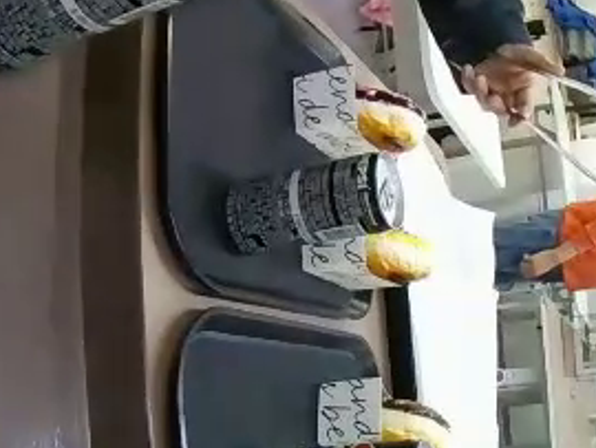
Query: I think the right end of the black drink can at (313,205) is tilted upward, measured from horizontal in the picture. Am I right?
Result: yes
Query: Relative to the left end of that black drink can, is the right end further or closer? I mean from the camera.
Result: closer
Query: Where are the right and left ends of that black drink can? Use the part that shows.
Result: (402,192) and (223,220)
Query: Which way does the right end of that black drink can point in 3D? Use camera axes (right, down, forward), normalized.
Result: x=0.89, y=-0.13, z=-0.44
